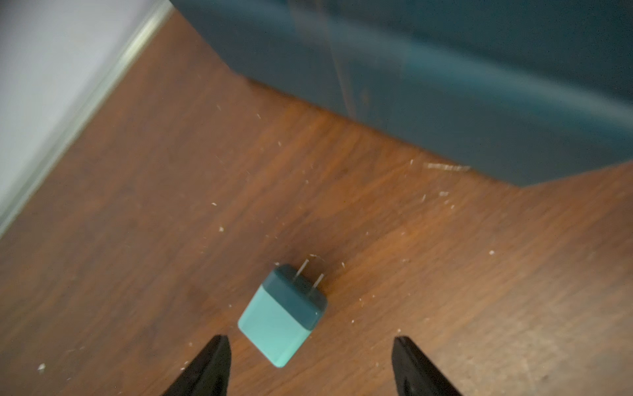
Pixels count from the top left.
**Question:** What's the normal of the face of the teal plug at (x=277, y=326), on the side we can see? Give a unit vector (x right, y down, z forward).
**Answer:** x=-0.20, y=-0.09, z=-0.97

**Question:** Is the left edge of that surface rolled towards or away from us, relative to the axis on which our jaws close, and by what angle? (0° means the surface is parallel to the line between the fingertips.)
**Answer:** Away by 12°.

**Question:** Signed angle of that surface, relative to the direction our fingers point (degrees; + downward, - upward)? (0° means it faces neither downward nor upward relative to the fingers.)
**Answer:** -30

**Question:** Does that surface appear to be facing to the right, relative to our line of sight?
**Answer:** No.

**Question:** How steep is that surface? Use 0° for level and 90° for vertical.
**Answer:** 1°.

